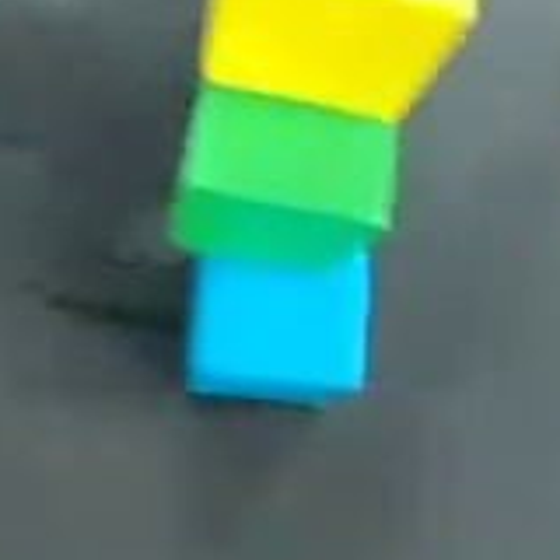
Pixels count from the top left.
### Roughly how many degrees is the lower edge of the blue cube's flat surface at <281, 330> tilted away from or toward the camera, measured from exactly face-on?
6 deg toward

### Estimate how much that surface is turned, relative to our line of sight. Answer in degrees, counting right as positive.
12

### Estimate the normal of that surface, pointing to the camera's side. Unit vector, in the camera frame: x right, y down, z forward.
[0.20, -0.17, -0.96]

